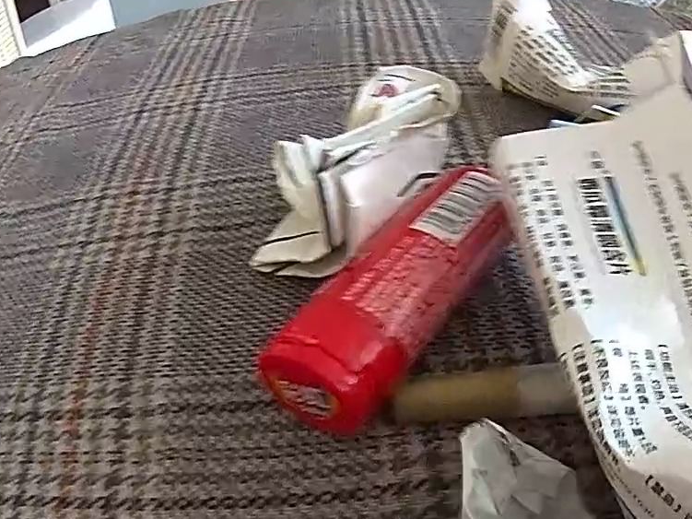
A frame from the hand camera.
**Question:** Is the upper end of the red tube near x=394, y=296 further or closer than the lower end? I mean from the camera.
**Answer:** further

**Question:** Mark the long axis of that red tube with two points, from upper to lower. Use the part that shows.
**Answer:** x=498, y=180 and x=295, y=416

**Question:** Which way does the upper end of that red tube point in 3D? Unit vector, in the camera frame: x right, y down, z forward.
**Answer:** (0.59, -0.60, 0.54)

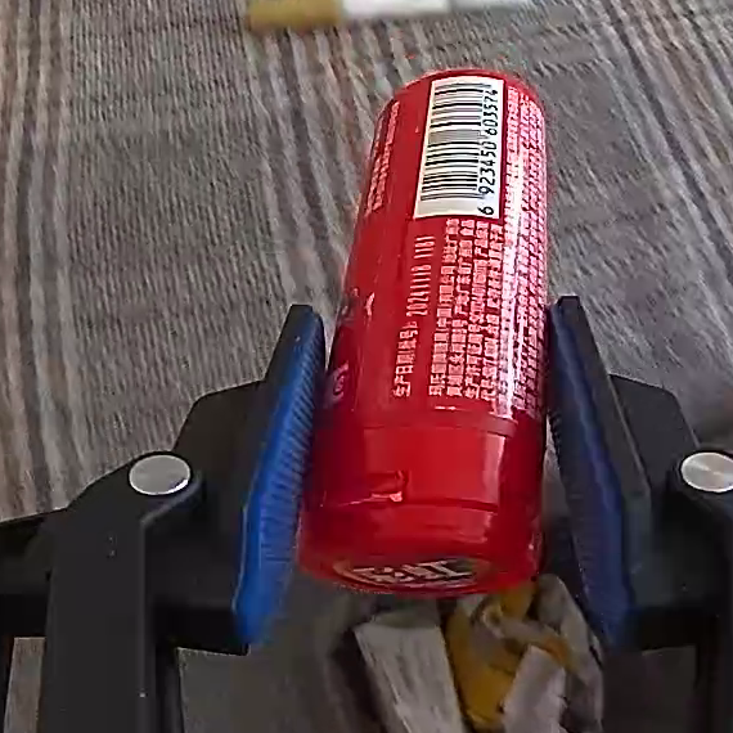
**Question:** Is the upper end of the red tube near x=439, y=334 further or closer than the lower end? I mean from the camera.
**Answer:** further

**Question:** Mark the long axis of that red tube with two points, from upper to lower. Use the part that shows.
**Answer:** x=465, y=70 and x=412, y=596

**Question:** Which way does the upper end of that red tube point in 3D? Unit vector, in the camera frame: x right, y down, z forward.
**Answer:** (0.14, -0.87, 0.47)

